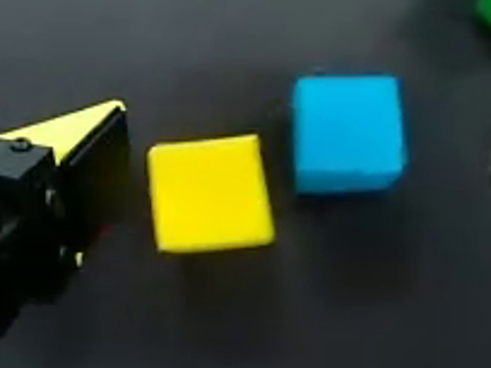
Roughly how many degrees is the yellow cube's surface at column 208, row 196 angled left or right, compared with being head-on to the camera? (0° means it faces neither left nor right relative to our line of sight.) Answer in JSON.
{"direction": "left", "degrees": 5}
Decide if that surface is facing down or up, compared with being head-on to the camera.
Up.
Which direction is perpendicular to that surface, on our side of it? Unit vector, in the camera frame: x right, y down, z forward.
(-0.01, -0.18, -0.98)
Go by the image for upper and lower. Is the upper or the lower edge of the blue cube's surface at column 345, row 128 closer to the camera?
The lower edge.
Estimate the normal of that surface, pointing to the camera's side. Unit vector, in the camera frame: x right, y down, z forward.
(-0.06, -0.18, -0.98)
